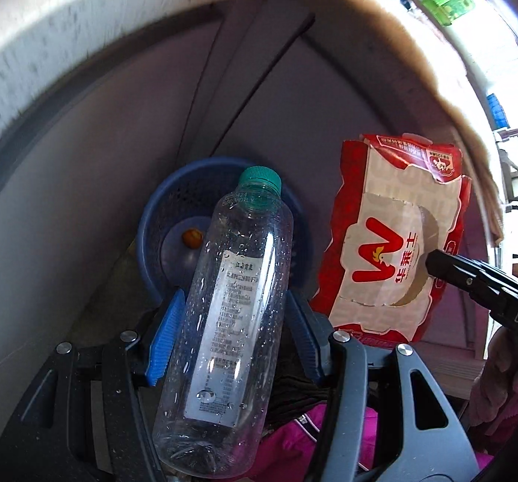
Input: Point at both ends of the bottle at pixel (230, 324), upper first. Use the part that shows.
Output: (264, 166) and (192, 475)
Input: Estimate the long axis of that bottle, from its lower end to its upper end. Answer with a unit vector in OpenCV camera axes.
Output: x=0.15, y=-0.83, z=0.54
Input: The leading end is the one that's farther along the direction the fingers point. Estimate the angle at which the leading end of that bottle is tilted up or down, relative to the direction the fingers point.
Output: up by 41 degrees
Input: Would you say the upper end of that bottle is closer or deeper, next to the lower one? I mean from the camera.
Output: deeper
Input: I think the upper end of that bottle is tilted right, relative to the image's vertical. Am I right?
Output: yes
